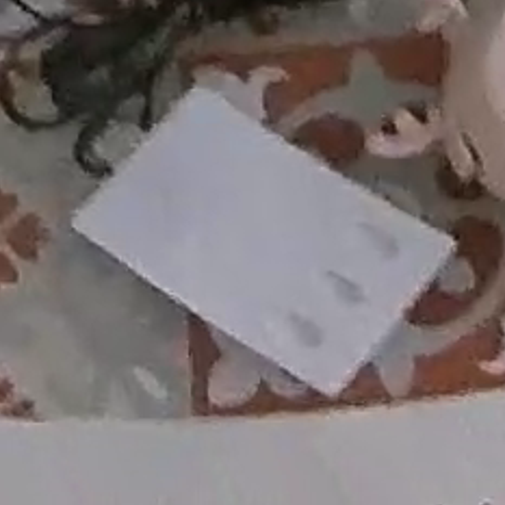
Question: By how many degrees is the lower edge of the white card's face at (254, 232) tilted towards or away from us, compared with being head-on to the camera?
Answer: towards by 5 deg

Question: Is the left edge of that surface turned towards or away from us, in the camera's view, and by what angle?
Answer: away by 3 deg

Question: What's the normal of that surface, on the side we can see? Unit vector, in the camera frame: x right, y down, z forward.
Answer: x=-0.05, y=-0.07, z=-1.00

